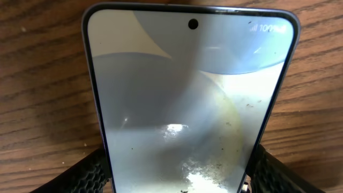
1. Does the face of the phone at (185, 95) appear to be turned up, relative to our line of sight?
no
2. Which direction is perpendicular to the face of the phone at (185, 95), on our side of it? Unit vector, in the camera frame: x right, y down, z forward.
(0.06, 0.47, -0.88)
